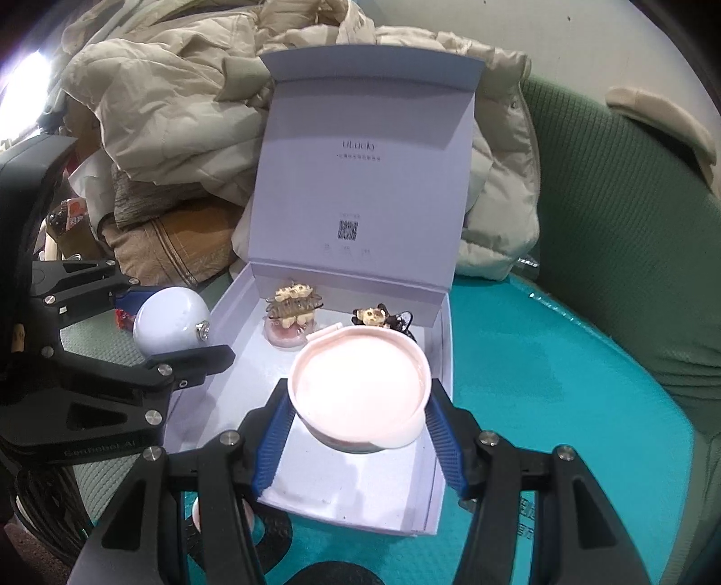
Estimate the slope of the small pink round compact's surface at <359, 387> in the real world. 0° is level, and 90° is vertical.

4°

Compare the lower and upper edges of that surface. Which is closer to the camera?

the lower edge

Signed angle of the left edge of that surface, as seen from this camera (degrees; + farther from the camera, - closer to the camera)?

1

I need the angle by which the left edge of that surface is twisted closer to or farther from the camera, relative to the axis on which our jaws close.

farther from the camera by 2°

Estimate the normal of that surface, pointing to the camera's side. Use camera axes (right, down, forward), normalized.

(-0.02, -0.72, -0.69)

